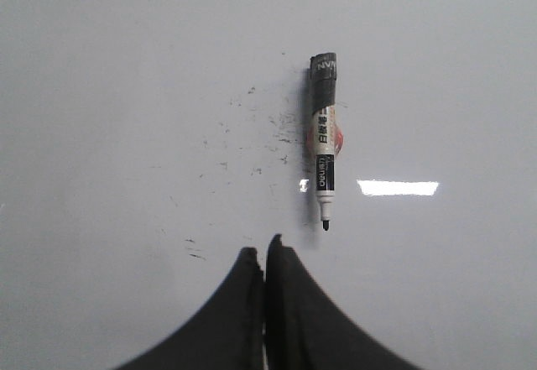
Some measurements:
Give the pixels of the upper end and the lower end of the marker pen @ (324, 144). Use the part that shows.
(323, 53) and (325, 230)
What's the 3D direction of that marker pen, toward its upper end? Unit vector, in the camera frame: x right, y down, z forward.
(0.00, -1.00, 0.06)
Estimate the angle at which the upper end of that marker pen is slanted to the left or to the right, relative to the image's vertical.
1° left
